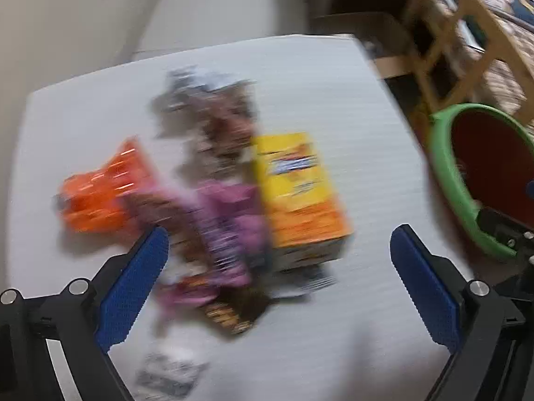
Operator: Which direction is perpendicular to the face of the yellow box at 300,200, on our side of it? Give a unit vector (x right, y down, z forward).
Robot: x=0.05, y=-0.66, z=-0.75
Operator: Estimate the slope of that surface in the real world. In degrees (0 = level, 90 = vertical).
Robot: 23°
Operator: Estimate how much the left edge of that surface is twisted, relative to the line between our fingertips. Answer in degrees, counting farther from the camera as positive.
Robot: -4
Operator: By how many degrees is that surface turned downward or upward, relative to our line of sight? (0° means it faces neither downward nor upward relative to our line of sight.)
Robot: up by 42°
